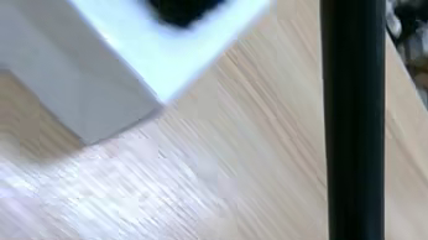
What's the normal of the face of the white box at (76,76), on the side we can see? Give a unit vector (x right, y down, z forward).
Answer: (-0.52, 0.58, -0.63)
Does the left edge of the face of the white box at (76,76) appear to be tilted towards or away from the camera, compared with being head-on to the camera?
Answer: Away.
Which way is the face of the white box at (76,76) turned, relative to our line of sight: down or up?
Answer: Down.
